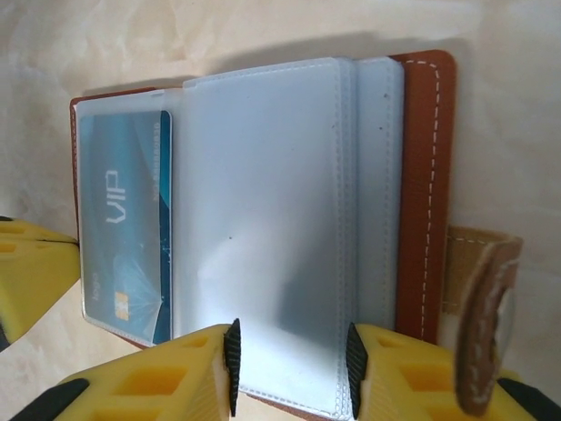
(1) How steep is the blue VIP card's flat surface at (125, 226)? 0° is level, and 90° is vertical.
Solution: 2°
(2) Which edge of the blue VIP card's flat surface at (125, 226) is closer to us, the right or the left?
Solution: right
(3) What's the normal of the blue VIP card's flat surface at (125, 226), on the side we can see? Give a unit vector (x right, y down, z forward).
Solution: (-0.57, 0.07, -0.82)
